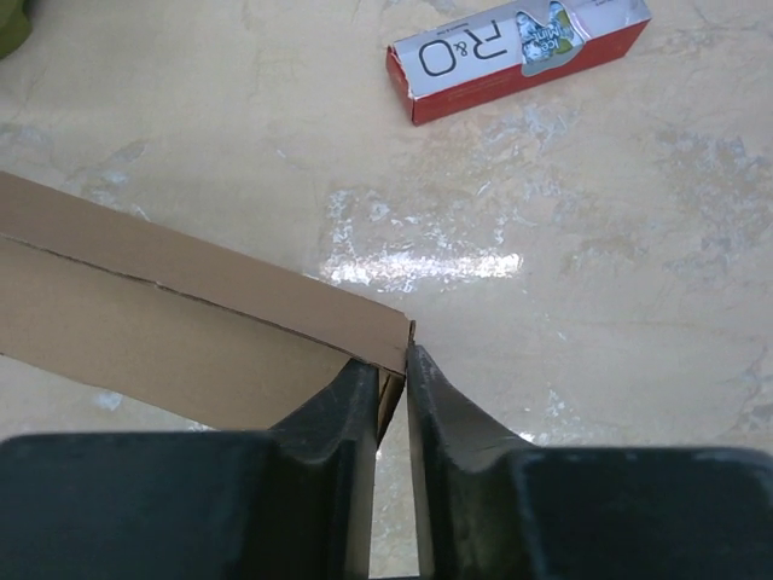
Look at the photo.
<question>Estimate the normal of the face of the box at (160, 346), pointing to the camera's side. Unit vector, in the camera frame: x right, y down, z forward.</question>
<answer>x=-0.14, y=0.06, z=-0.99</answer>
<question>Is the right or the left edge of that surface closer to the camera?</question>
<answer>the right edge</answer>
